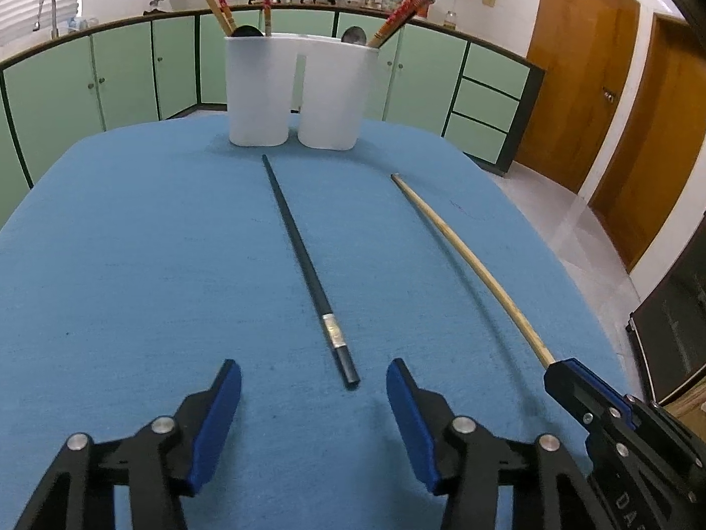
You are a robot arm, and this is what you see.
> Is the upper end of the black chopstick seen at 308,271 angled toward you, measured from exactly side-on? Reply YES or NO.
NO
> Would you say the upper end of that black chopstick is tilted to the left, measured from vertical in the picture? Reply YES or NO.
YES
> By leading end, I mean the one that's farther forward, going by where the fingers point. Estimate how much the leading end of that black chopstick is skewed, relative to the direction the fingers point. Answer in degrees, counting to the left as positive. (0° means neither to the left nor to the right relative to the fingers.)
20
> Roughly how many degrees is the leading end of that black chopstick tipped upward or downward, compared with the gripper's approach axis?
35 degrees up
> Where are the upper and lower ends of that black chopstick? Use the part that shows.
262,155 and 354,387
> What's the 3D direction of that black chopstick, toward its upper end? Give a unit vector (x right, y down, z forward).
x=-0.36, y=-0.68, z=0.63
